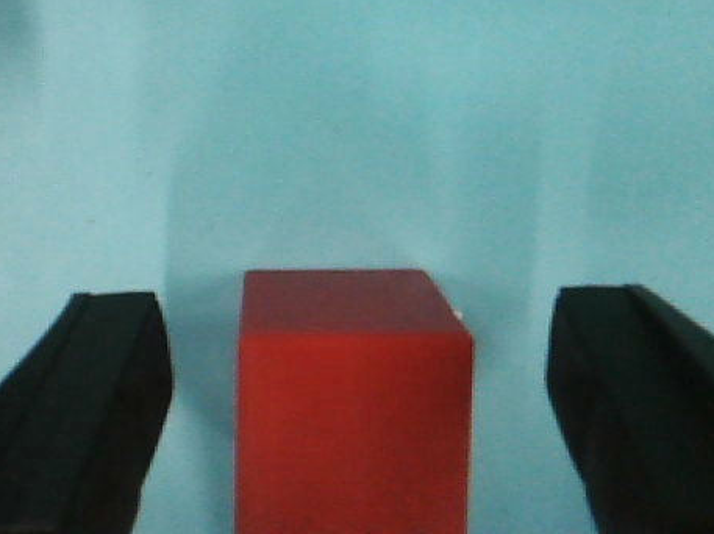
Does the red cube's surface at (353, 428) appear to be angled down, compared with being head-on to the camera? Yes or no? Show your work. Normal (right, down, forward): x=0.12, y=0.22, z=-0.97
Result: Yes
